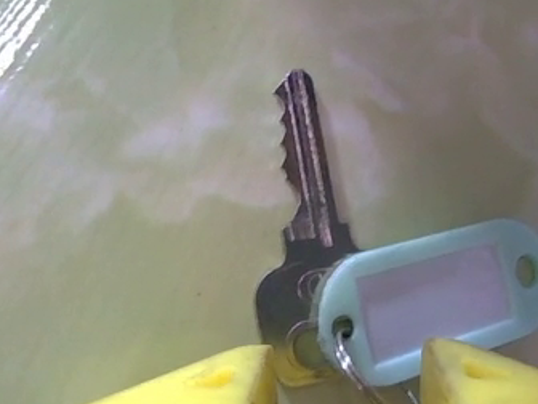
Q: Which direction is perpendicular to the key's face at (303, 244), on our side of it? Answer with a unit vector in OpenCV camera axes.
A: [0.25, -0.12, -0.96]
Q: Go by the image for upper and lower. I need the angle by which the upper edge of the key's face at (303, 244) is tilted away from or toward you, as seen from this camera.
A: 3 deg away from me
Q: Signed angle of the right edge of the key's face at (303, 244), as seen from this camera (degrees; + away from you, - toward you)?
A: 17
